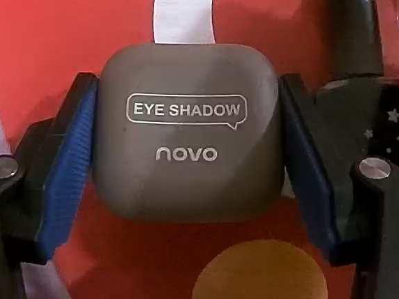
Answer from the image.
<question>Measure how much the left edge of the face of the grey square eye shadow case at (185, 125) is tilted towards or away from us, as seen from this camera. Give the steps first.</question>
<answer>Normal (right, down, forward): x=0.06, y=-0.22, z=-0.97
Result: 2 deg towards.</answer>
